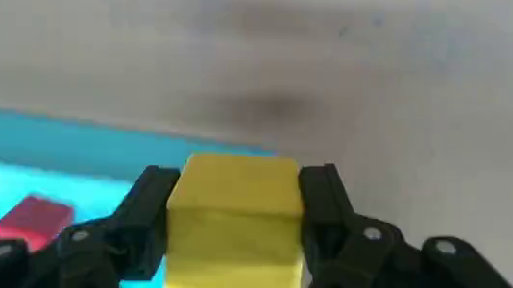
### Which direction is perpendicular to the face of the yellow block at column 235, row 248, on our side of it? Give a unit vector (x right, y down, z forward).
[-0.02, 0.42, -0.91]

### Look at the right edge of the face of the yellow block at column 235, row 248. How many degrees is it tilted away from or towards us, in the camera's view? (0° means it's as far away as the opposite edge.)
5 degrees towards.

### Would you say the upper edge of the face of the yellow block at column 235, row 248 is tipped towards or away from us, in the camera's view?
Towards.

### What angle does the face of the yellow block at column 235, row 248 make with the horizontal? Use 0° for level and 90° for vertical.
3 degrees.

